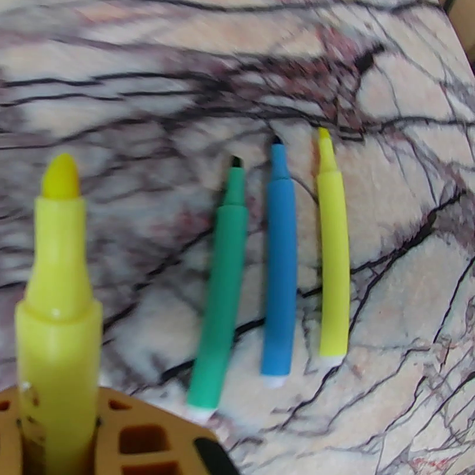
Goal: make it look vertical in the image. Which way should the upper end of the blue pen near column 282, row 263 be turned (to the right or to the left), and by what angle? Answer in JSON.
{"turn": "none", "degrees": 0}
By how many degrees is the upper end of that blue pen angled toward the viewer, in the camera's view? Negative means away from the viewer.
-8
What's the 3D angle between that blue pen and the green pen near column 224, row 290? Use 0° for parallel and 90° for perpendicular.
6°.
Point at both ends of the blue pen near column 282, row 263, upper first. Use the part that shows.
column 274, row 137 and column 273, row 386
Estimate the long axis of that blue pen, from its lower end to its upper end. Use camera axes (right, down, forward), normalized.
x=-0.02, y=-0.98, z=0.19
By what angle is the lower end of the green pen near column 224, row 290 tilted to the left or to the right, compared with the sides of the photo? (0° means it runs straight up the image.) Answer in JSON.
{"direction": "left", "degrees": 8}
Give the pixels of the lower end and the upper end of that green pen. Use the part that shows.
column 198, row 420 and column 236, row 156
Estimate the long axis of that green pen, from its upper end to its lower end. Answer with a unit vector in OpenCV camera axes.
x=-0.08, y=0.97, z=-0.22
